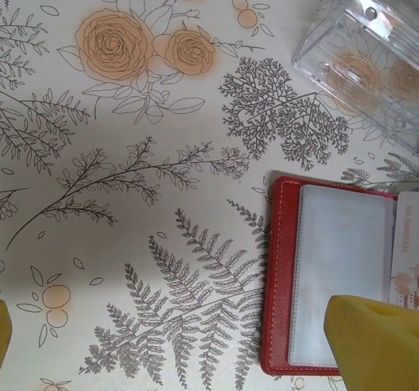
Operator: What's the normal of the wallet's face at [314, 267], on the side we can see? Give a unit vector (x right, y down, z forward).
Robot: x=0.40, y=-0.10, z=-0.91
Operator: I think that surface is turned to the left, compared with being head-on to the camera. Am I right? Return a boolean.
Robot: false
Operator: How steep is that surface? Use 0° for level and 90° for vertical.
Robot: 3°
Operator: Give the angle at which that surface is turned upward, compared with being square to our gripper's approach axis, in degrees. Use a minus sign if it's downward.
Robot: 31
